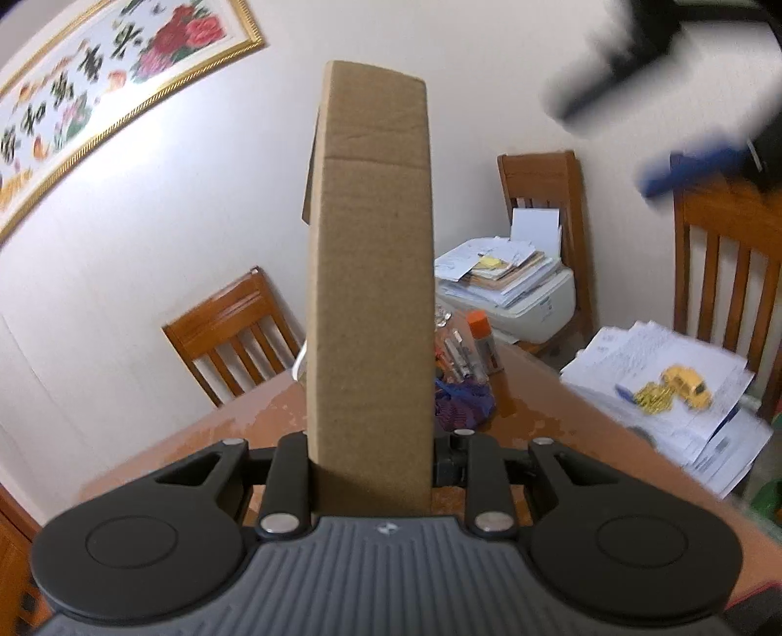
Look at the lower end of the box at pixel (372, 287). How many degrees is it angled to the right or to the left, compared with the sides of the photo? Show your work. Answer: Ends: lower (377, 517); upper (370, 59)
Result: Right by 1 deg
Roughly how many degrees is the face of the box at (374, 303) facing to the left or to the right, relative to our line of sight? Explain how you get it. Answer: Normal (right, down, forward): (0.22, -0.02, -0.98)
Result: Right by 10 deg
